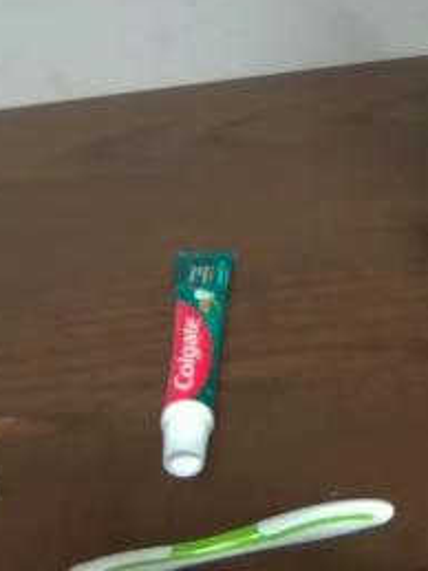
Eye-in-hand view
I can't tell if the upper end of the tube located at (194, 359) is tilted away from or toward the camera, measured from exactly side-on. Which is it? Away from the camera.
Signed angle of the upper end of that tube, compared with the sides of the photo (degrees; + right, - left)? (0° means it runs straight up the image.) 6
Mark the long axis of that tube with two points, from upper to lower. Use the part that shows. (206, 249) and (182, 477)
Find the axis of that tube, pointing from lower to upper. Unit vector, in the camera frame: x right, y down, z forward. x=0.05, y=-0.60, z=0.80
